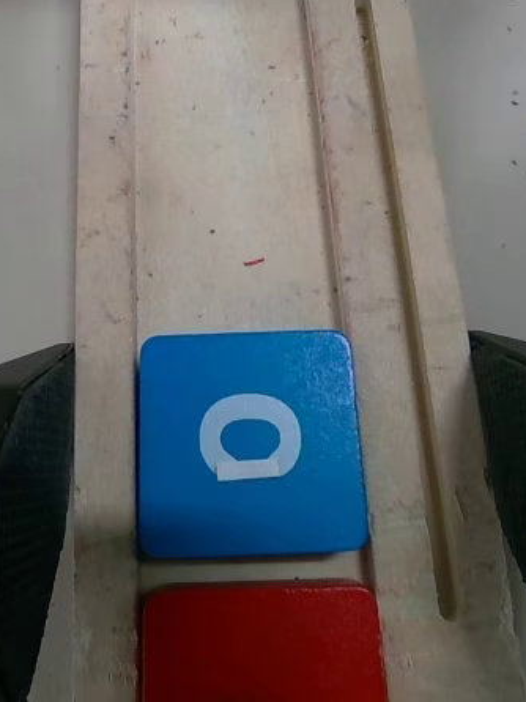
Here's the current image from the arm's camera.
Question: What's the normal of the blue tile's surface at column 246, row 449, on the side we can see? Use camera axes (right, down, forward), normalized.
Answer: (0.03, -0.23, -0.97)

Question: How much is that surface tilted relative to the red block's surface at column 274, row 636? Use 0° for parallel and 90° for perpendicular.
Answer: 8°

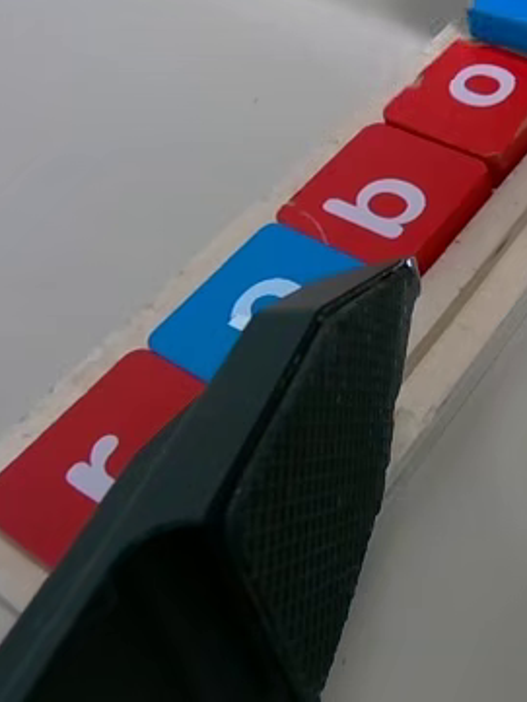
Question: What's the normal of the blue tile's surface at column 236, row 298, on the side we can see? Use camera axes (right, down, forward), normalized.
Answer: (-0.32, -0.53, -0.78)

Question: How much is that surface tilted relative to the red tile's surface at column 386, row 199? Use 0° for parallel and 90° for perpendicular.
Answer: 2°

